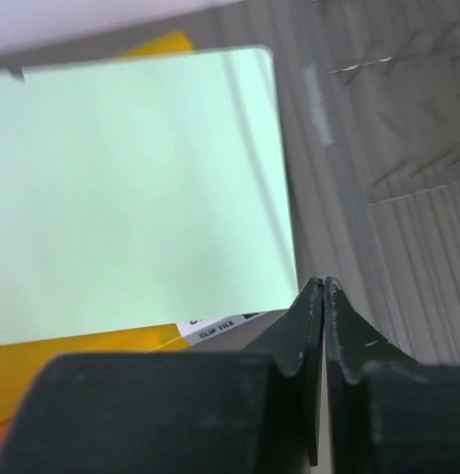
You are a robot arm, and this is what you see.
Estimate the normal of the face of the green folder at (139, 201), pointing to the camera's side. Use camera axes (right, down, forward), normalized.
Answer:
[-0.20, -0.13, -0.97]
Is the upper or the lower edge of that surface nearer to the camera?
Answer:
Lower
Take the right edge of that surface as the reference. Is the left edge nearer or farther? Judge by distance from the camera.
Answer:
Farther
